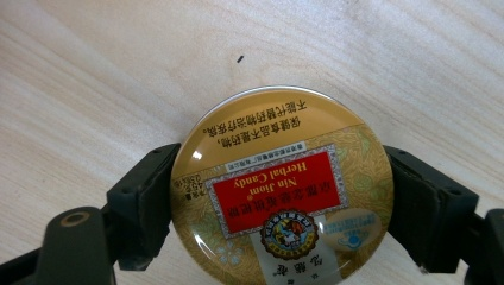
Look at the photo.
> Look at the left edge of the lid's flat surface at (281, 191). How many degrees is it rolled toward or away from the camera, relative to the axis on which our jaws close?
1° away.
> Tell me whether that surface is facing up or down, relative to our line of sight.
Down.
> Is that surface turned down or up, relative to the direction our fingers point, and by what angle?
6° up.
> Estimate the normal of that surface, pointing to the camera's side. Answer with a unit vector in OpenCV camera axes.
x=-0.01, y=0.20, z=-0.98
